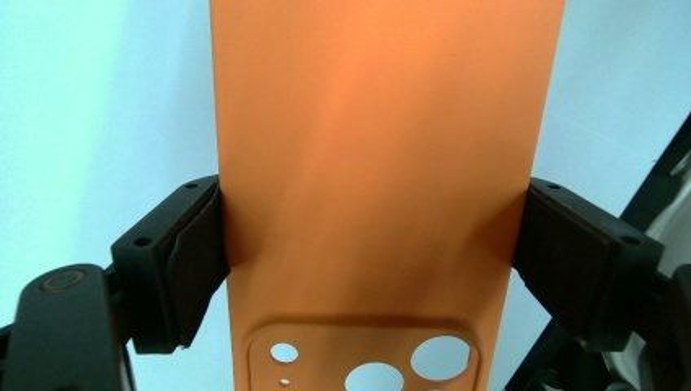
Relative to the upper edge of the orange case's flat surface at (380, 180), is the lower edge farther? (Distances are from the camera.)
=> Yes
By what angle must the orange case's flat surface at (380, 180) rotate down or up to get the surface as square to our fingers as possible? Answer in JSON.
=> {"turn": "up", "degrees": 1}
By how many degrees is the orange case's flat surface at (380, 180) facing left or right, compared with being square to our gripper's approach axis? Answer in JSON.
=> {"direction": "none", "degrees": 0}
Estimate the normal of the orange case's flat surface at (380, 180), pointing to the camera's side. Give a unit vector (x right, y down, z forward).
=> (0.00, 0.31, -0.95)
